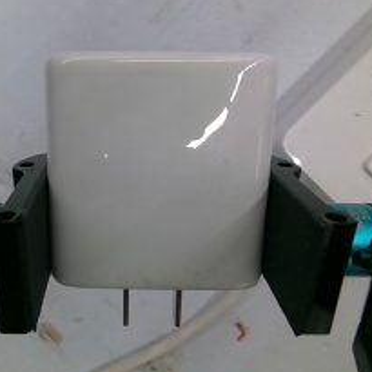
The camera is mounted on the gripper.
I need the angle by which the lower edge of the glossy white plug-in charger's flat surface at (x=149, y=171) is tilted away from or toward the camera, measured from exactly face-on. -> Away by 10 degrees
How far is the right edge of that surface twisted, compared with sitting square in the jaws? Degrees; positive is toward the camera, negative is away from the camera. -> 1
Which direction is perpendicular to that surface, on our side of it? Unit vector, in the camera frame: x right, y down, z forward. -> x=0.15, y=0.22, z=-0.96
